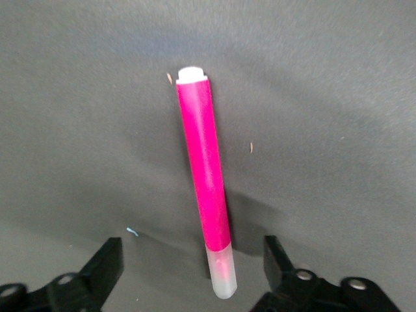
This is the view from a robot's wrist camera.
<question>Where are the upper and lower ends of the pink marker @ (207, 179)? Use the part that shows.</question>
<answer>(189, 66) and (226, 298)</answer>
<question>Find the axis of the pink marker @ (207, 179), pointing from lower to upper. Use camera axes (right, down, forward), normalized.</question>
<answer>(-0.14, -0.93, -0.34)</answer>
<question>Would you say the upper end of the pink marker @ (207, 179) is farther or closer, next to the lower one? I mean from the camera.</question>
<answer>closer</answer>
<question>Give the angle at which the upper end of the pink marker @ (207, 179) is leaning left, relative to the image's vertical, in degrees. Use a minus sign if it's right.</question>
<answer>9</answer>
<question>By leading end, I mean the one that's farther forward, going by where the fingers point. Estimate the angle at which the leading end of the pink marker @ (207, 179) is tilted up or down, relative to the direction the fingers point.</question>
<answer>down by 74 degrees</answer>
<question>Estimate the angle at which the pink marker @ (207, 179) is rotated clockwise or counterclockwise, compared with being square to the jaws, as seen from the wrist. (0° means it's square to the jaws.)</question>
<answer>counterclockwise by 7 degrees</answer>
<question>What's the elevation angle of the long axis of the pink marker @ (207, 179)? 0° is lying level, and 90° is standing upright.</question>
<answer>2 degrees</answer>
